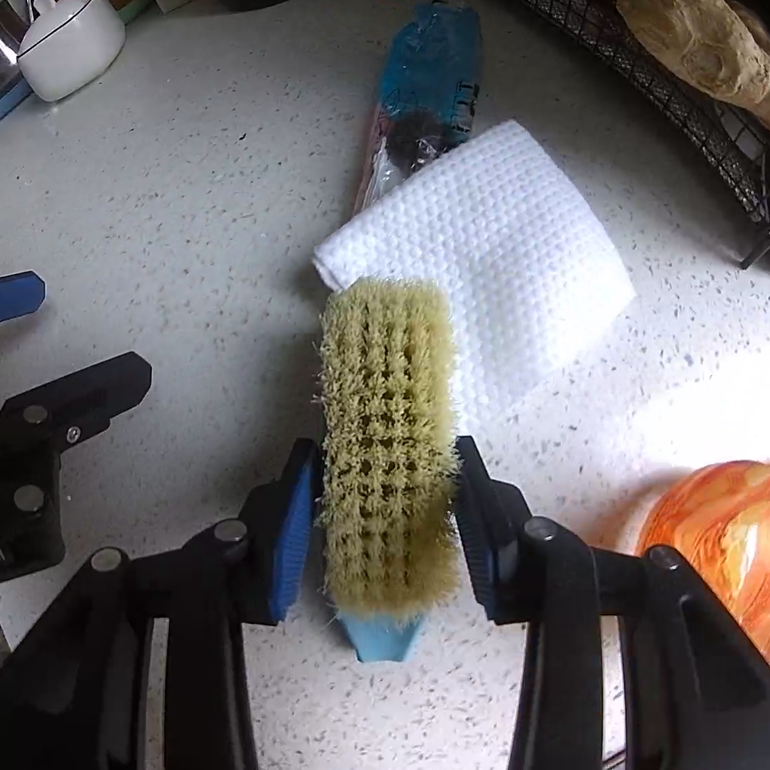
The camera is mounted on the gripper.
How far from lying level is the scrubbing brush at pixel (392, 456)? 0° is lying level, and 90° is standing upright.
2 degrees.
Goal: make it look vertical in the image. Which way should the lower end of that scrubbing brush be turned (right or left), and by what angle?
0 degrees.
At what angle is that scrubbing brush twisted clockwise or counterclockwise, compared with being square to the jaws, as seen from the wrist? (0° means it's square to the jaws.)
0 degrees.
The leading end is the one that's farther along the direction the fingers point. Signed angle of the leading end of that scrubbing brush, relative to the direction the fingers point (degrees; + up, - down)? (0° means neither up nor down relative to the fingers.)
59
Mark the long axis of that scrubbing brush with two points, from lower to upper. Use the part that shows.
(392, 631) and (392, 279)
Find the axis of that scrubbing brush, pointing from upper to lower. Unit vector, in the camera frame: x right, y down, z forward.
(0.00, 0.99, -0.16)
